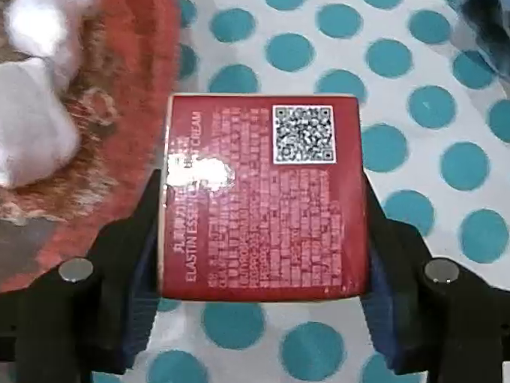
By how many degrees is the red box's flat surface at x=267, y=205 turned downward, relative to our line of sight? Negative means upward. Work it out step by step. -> Normal (right, down, forward): [-0.02, -0.13, -0.99]
Result: -6
